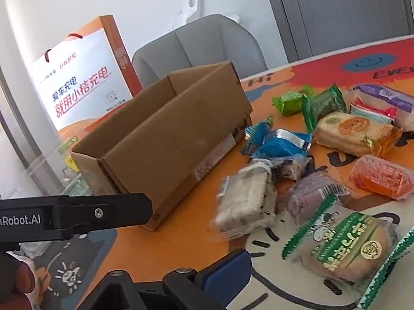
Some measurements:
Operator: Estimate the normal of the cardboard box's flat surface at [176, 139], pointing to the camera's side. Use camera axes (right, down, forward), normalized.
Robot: (0.57, 0.00, -0.82)
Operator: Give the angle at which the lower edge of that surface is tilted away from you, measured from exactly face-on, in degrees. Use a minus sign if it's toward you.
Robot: -3
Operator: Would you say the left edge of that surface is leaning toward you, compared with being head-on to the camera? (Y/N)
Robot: Y
